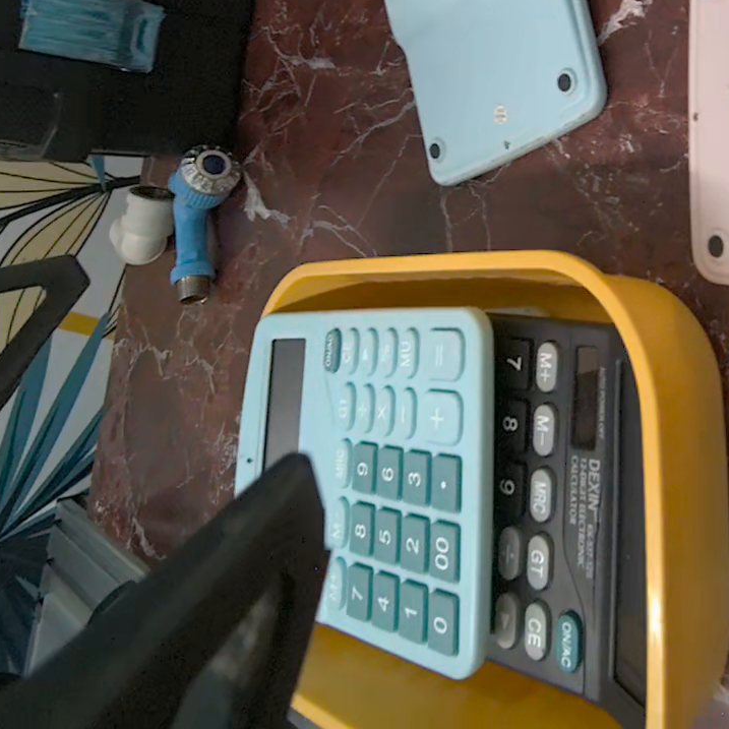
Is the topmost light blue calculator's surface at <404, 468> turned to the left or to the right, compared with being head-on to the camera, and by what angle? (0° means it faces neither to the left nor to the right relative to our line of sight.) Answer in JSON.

{"direction": "left", "degrees": 53}

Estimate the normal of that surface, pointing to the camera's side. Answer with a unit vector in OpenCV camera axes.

[-0.83, 0.04, -0.56]

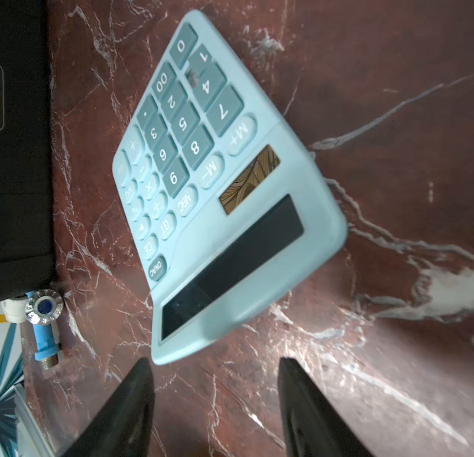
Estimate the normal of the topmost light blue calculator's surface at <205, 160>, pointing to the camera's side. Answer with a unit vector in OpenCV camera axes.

[-0.61, 0.00, -0.79]

